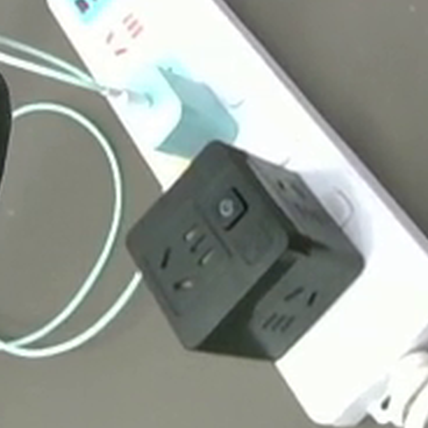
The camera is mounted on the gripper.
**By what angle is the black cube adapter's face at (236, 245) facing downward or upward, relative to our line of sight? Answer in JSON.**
{"direction": "up", "degrees": 9}

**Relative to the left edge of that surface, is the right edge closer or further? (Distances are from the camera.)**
closer

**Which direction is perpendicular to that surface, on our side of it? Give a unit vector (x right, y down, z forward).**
[-0.56, -0.17, -0.81]

